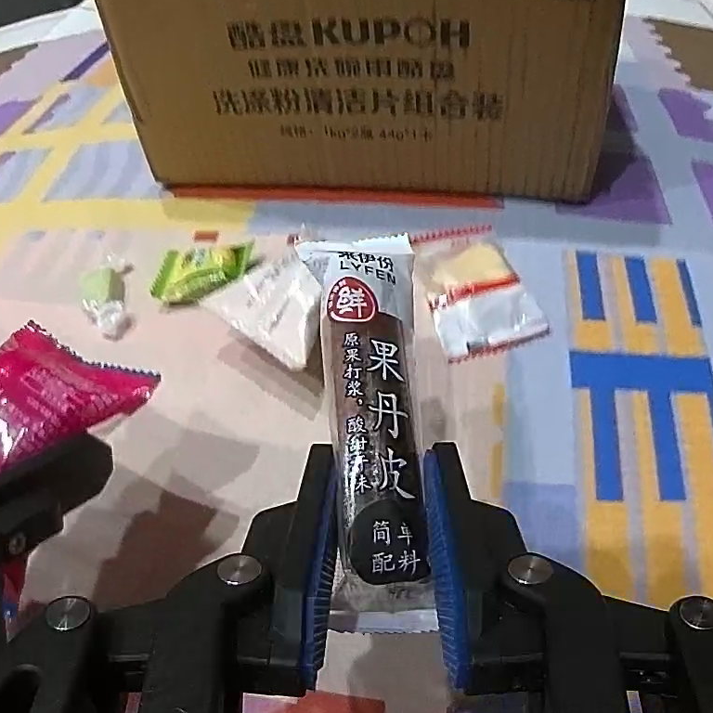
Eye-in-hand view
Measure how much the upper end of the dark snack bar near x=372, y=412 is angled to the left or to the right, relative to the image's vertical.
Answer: left by 3 degrees
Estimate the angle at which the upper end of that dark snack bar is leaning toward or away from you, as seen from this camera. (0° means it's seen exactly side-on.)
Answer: away by 28 degrees
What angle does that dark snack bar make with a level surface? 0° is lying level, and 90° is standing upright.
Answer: 5 degrees
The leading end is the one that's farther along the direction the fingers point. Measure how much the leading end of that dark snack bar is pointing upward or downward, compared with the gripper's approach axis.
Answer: up by 39 degrees
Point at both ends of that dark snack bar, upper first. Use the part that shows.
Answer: x=363, y=238 and x=382, y=584
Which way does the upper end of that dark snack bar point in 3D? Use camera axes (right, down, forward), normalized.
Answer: (-0.03, -0.86, 0.51)
